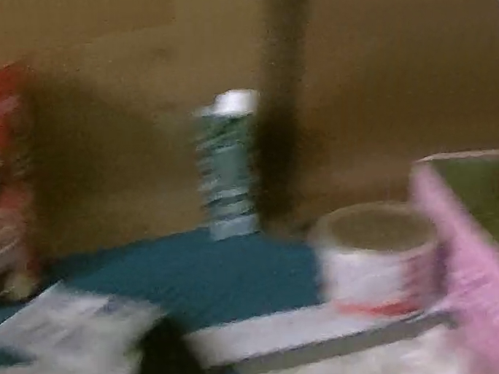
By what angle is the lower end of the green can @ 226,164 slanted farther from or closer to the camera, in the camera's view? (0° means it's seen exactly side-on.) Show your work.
Ends: lower 233,239; upper 222,90
Axis, upper to lower (right, down, forward): (0.08, 0.97, 0.22)
Result: 10° farther from the camera
